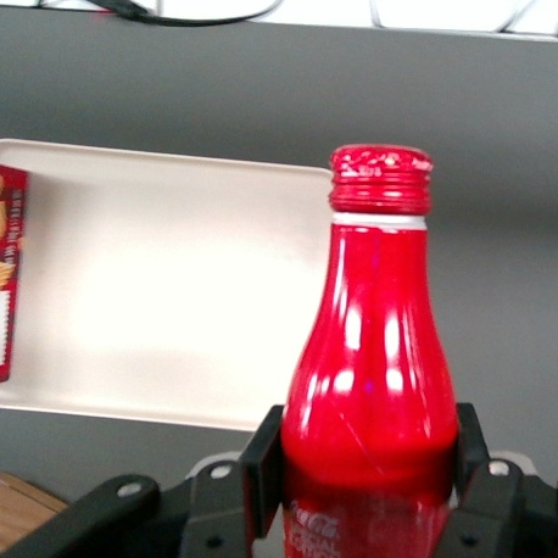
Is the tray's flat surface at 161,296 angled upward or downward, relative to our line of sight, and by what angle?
3° downward

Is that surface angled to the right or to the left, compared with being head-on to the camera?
to the left

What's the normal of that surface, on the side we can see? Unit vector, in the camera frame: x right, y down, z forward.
(-0.22, 0.01, -0.97)

